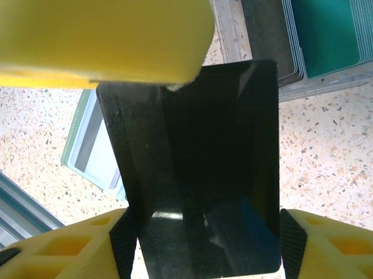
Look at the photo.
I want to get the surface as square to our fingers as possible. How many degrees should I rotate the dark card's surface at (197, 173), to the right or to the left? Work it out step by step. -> Normal (right, down, forward): x=-0.04, y=0.39, z=-0.92
Fingers: x=0.07, y=-0.48, z=0.88
Result: turn it left by 2°
